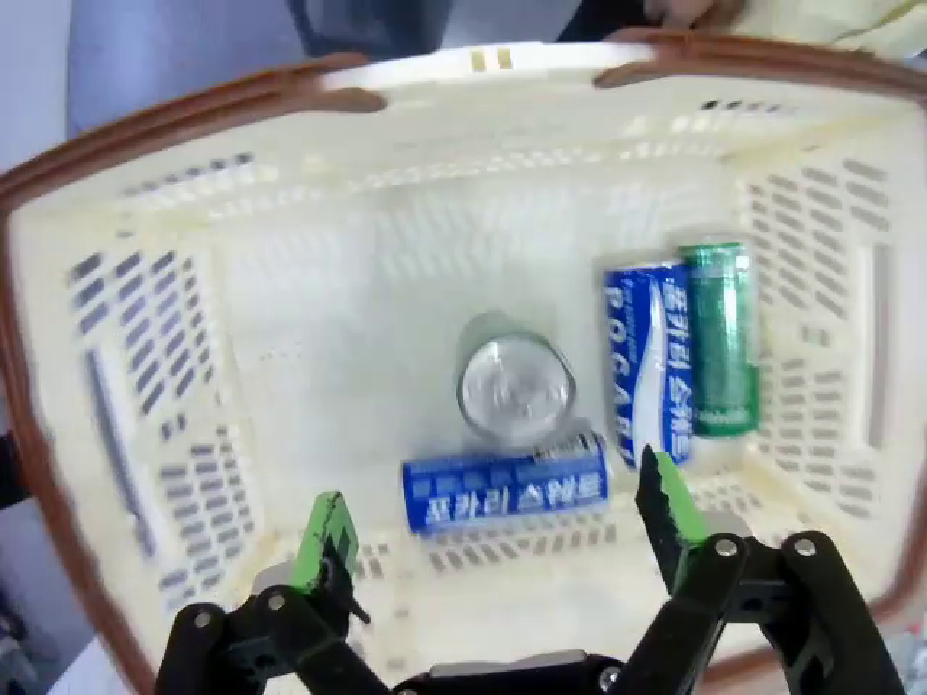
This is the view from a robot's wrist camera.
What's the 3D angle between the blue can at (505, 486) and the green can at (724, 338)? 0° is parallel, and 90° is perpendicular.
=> 90 deg.
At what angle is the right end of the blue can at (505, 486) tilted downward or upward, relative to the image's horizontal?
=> Up by 8 deg.
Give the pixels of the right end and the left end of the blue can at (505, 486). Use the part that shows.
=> (607, 470) and (404, 498)
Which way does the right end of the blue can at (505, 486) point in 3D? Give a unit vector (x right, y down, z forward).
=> [0.99, -0.13, -0.01]
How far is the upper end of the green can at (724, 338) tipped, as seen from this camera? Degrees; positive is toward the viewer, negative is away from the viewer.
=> 12
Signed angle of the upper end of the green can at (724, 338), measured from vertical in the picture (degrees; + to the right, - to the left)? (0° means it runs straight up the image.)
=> -2
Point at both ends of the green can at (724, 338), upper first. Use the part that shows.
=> (718, 239) and (725, 436)
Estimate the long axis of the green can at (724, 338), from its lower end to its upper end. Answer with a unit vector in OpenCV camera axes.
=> [-0.13, -0.98, -0.18]
